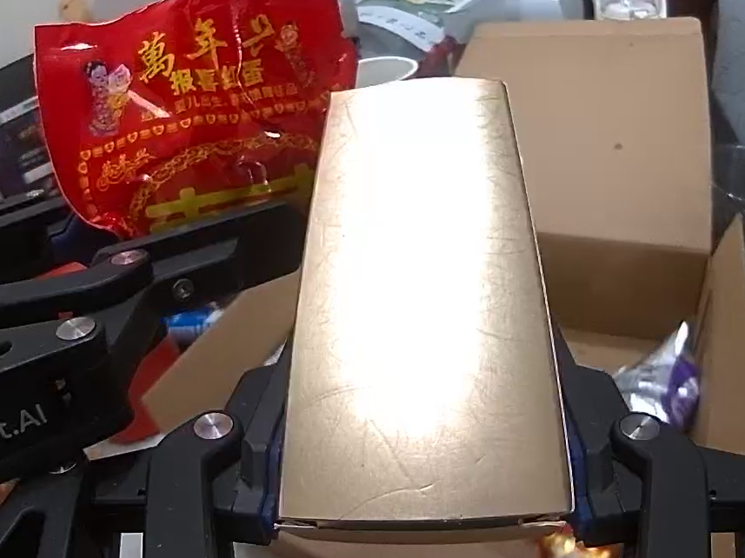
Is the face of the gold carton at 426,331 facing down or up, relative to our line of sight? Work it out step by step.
Normal (right, down, forward): x=-0.19, y=-0.52, z=-0.83
Result: Up
